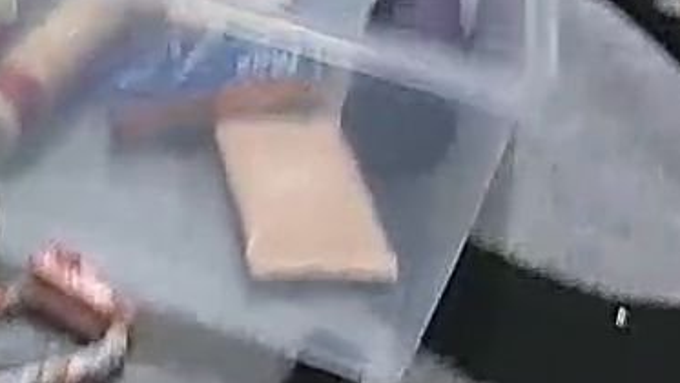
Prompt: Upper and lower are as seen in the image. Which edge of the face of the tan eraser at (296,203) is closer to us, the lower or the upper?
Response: the upper edge

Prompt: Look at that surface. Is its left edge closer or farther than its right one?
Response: farther

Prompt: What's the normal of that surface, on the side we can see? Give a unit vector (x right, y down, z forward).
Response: (-0.17, 0.66, -0.73)

